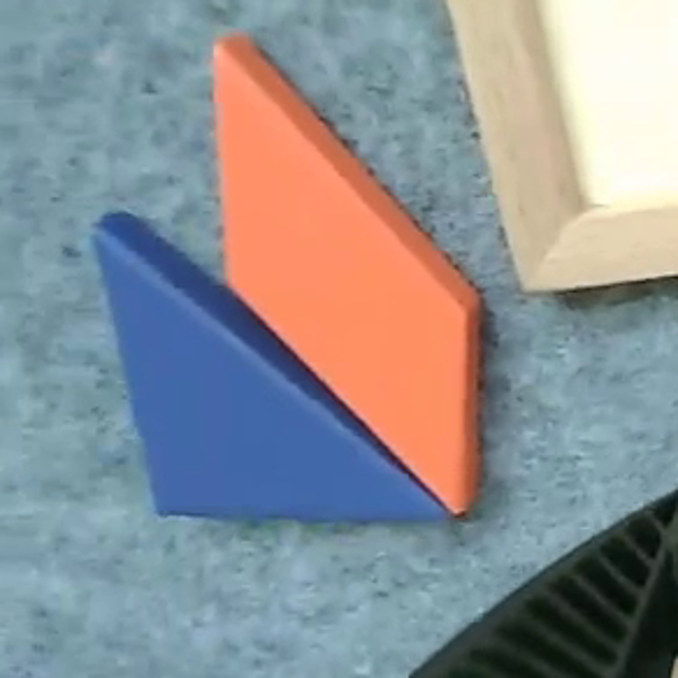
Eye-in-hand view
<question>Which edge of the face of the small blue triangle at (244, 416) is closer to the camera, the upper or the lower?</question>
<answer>the upper edge</answer>
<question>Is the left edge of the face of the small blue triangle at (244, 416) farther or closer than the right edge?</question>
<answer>farther</answer>
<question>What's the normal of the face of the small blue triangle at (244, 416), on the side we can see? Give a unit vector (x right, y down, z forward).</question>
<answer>[-0.34, 0.33, -0.88]</answer>
